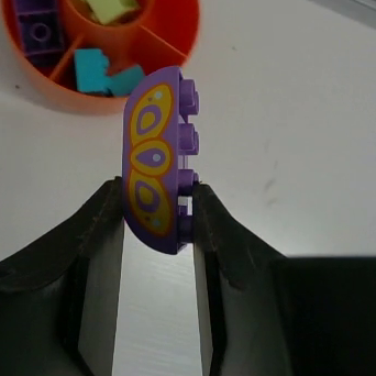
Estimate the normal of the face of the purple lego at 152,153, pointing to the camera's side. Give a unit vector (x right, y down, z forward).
x=-0.42, y=-0.04, z=-0.91
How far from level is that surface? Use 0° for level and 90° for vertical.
42 degrees.
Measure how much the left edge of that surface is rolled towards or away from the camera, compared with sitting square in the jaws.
Away by 26 degrees.
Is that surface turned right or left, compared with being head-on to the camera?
Left.
